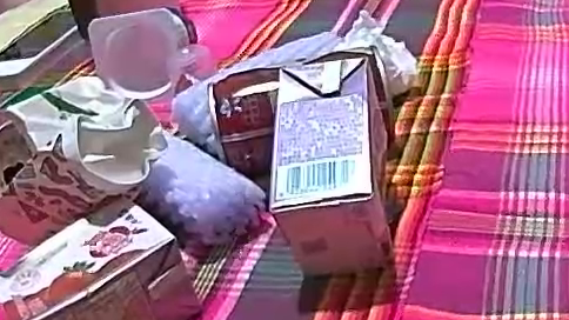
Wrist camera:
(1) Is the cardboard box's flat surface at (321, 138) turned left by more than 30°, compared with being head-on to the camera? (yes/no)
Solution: no
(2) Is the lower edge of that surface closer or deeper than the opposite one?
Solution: closer
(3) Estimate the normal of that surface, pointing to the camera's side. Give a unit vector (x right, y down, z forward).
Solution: (-0.25, -0.61, -0.75)
